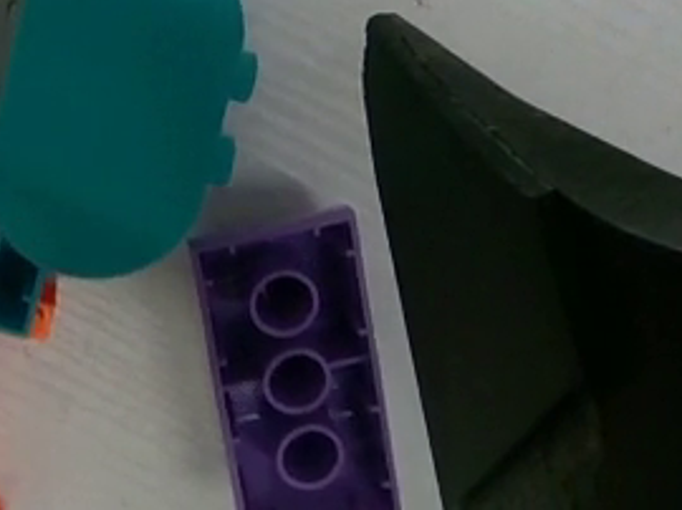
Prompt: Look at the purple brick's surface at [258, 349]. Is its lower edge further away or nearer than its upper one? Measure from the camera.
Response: Further away.

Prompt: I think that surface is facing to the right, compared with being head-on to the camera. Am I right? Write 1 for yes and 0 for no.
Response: 1

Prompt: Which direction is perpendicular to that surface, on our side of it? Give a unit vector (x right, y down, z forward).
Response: [0.27, 0.40, -0.87]

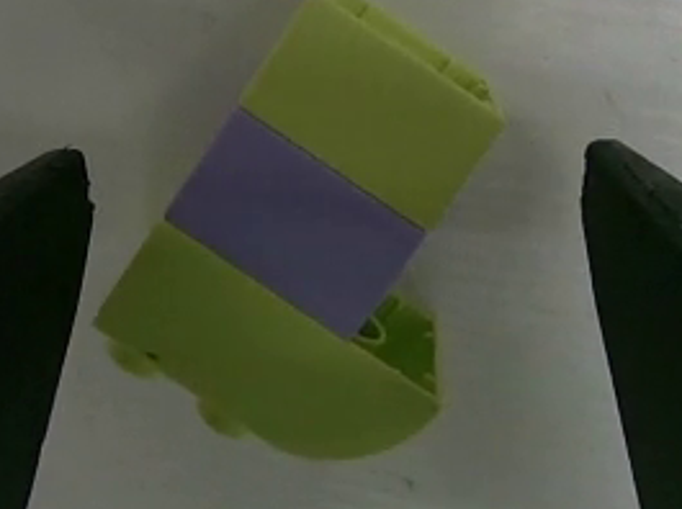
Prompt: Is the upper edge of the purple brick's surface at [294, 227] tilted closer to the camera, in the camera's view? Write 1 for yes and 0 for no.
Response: 1

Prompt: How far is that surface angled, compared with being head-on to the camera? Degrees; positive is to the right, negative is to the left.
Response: -7

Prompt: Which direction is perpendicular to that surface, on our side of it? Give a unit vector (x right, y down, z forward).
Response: [-0.08, 0.30, -0.95]

